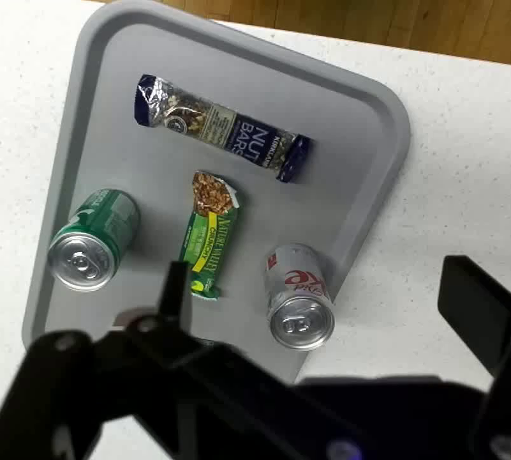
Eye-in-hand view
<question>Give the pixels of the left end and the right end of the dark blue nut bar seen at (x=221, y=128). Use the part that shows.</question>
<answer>(x=134, y=93) and (x=304, y=163)</answer>
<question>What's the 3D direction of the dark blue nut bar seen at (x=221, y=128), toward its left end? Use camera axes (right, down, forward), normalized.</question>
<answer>(-0.92, -0.37, -0.14)</answer>
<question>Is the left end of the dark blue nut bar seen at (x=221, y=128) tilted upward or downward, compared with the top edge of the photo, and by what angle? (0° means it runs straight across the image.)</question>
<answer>up by 22 deg</answer>
